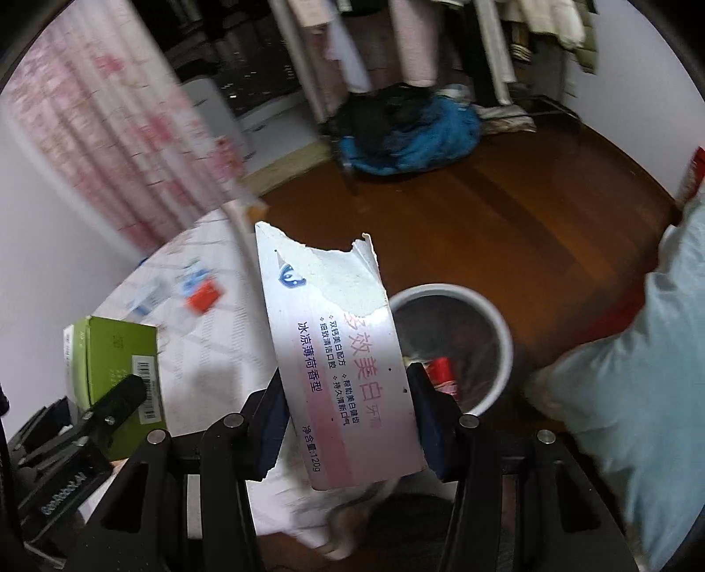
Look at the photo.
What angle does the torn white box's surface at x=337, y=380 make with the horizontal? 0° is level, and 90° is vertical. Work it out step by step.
Normal (right, down, forward): (-0.02, -0.26, -0.97)
Up: (-0.26, -0.51, -0.82)
Result: 22 degrees.
